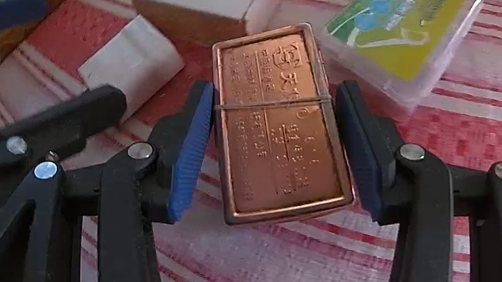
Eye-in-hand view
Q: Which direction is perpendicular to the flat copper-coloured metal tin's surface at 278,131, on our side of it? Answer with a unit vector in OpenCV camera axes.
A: [-0.23, -0.27, -0.93]
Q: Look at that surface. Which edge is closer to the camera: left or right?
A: Right.
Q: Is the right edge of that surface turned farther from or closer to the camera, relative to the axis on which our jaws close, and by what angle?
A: Closer by 10°.
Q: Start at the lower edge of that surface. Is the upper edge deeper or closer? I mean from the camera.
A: Deeper.
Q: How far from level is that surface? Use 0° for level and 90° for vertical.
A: 4°.
